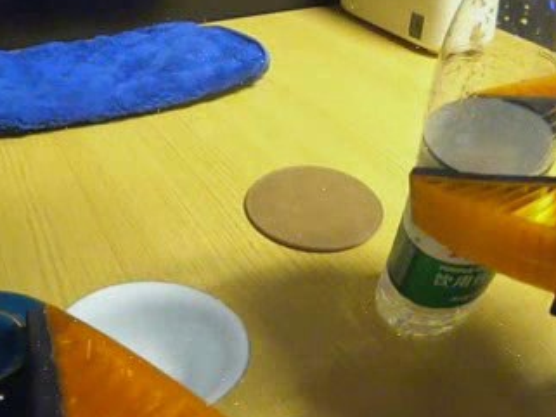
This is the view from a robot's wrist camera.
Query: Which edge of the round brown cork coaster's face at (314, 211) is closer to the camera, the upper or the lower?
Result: lower
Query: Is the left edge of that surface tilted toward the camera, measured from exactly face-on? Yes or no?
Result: yes
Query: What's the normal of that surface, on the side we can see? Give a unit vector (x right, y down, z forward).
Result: (0.16, -0.76, -0.63)
